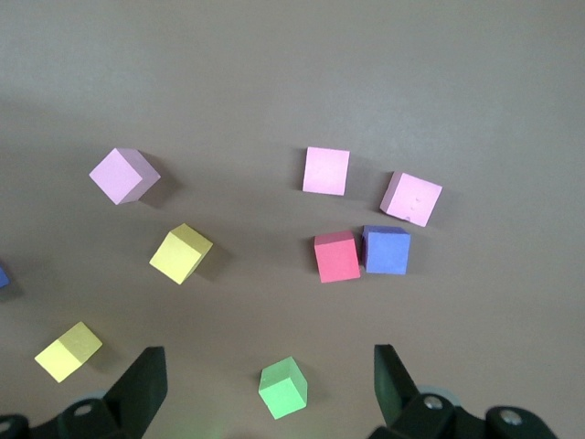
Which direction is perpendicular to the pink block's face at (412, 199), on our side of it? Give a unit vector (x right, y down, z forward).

x=-0.13, y=0.17, z=-0.98

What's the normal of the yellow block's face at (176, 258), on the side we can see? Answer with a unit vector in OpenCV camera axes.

x=-0.09, y=0.18, z=-0.98

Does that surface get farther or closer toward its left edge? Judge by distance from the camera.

Farther.

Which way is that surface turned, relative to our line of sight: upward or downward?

Down.

